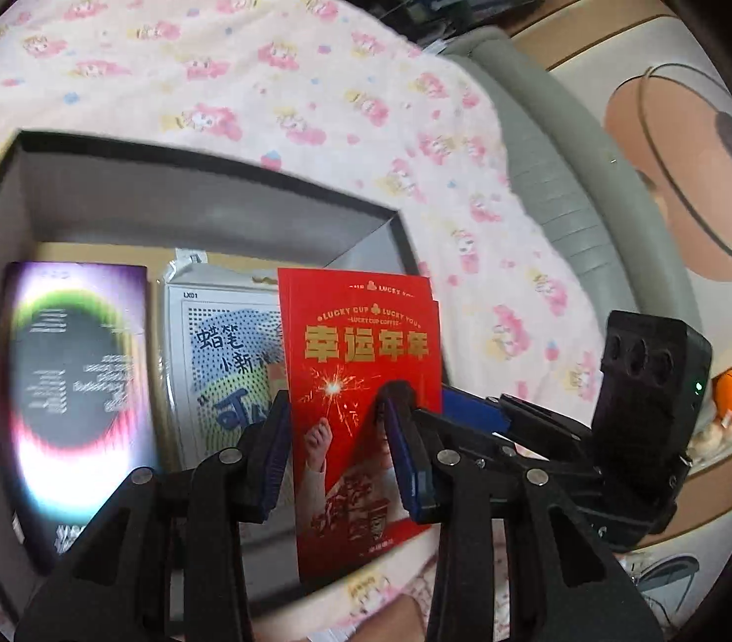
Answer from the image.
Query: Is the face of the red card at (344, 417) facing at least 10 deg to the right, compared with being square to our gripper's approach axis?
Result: Yes
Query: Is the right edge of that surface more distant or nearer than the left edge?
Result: More distant
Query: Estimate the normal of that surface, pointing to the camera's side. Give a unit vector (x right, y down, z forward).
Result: (0.38, -0.25, -0.89)
